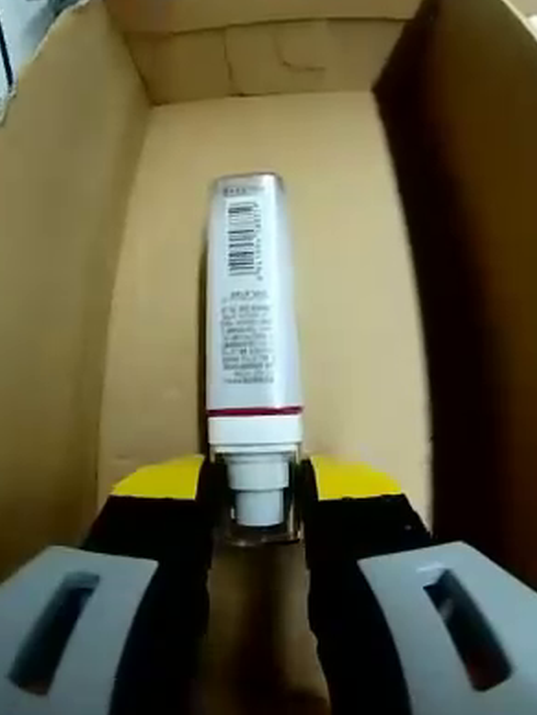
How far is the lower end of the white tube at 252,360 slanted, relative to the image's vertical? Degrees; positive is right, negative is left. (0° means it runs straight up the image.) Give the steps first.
Ends: lower 256,544; upper 248,173
Result: 1
